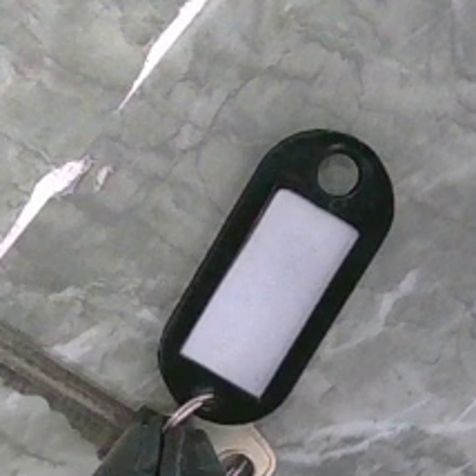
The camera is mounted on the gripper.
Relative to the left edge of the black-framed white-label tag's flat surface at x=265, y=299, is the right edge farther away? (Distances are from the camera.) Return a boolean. True
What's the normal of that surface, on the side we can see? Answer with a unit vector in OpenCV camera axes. [0.15, 0.12, -0.98]
